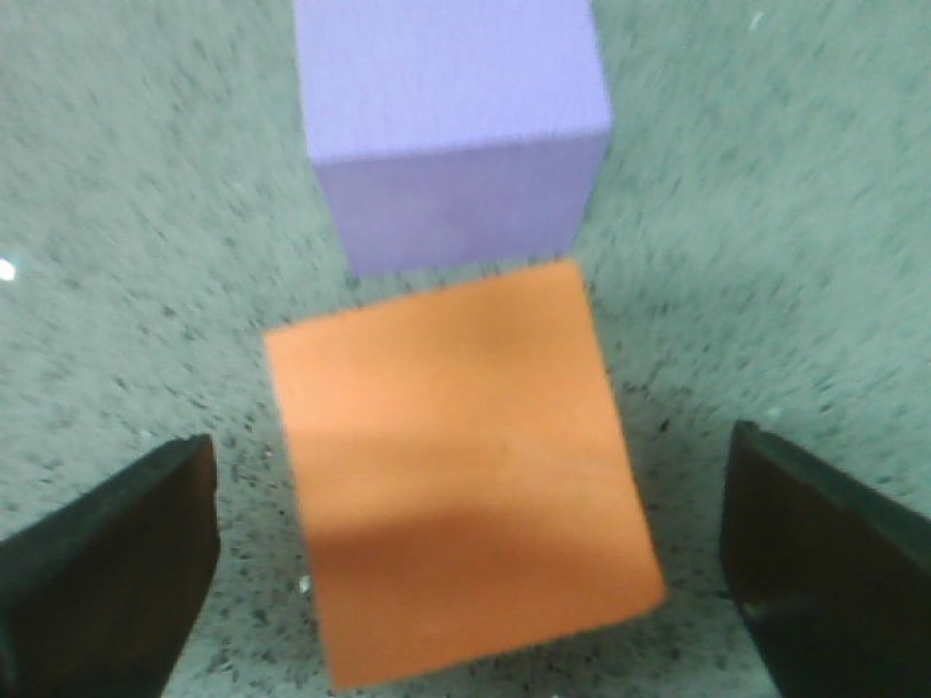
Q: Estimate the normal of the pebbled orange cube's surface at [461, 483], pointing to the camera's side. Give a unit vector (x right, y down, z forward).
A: x=-0.03, y=-0.30, z=-0.95
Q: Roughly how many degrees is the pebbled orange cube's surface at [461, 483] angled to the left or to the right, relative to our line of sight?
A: Left by 2 degrees.
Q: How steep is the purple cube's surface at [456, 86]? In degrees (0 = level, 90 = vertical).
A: 2 degrees.
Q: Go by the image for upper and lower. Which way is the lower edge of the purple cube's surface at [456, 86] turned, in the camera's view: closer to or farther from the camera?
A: Closer.
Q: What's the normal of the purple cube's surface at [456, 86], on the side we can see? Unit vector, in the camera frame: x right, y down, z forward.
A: x=-0.02, y=-0.23, z=-0.97
